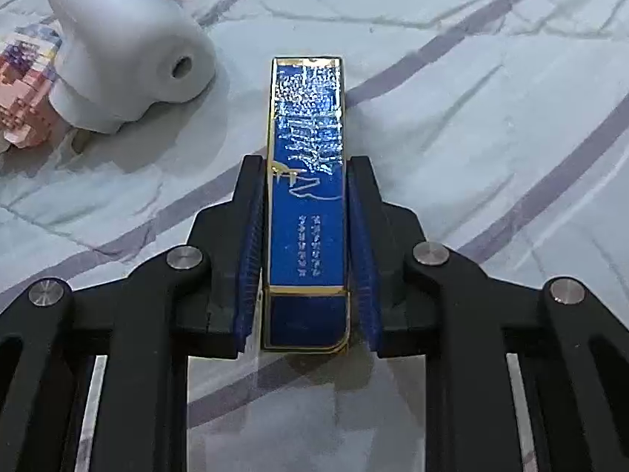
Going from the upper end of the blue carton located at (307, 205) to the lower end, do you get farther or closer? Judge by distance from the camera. closer
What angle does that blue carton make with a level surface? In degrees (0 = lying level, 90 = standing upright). 0 degrees
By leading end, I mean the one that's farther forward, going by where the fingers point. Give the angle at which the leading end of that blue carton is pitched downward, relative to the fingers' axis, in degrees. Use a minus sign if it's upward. -40
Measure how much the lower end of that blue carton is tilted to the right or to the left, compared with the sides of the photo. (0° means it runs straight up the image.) 1 degree to the left
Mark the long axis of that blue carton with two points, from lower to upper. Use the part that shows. (304, 352) and (309, 57)
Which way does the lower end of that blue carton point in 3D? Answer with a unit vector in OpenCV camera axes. (-0.01, 0.98, -0.21)
